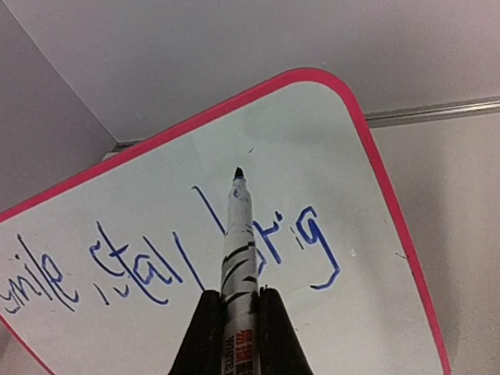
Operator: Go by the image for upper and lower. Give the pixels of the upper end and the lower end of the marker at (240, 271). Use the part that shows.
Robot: (239, 168) and (240, 374)
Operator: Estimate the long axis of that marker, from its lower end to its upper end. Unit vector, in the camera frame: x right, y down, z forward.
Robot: (-0.03, -0.47, 0.88)
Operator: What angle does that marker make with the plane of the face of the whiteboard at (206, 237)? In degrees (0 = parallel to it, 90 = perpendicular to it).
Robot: 81 degrees
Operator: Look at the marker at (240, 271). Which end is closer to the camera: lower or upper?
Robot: Lower
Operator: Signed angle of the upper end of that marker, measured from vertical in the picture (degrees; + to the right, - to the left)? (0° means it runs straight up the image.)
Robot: 0
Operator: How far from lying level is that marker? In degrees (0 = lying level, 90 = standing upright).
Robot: 16 degrees
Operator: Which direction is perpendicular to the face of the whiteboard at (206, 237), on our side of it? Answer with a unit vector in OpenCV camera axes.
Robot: (-0.13, 0.43, -0.89)
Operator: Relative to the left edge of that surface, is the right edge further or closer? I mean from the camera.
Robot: Closer
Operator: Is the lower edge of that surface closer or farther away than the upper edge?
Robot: Farther away
